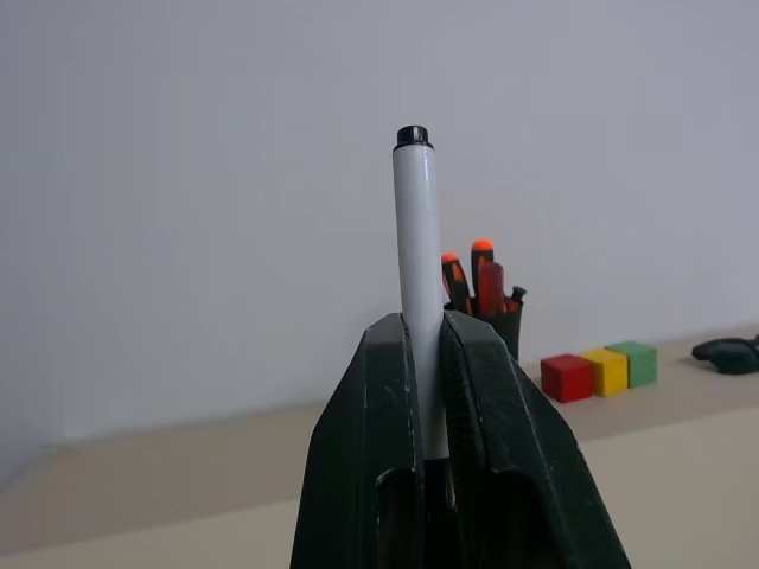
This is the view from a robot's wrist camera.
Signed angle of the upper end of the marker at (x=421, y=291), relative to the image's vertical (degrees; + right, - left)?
-4
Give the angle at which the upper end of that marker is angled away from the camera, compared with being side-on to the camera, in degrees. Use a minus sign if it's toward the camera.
11
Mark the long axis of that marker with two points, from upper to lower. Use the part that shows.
(x=410, y=126) and (x=432, y=459)
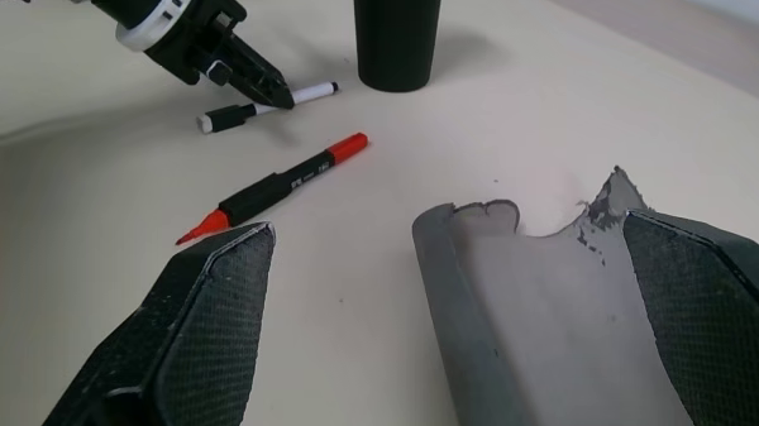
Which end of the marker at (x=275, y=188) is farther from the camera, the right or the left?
The right end
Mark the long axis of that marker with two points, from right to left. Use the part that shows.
(x=366, y=137) and (x=176, y=243)
